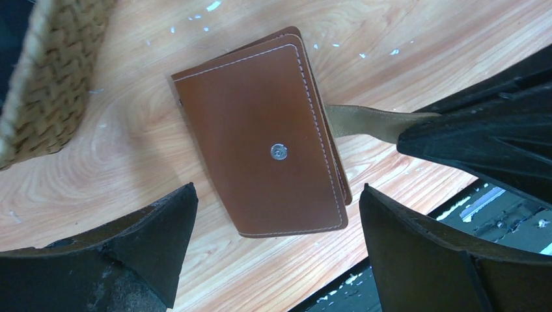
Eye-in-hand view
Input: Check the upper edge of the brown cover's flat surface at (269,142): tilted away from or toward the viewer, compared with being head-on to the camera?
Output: Toward.
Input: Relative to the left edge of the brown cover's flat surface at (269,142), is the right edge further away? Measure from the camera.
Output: No.
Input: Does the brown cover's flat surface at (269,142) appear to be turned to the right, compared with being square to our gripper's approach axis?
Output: No.
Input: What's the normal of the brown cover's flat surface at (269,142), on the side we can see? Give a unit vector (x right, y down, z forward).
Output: x=-0.28, y=0.39, z=-0.88
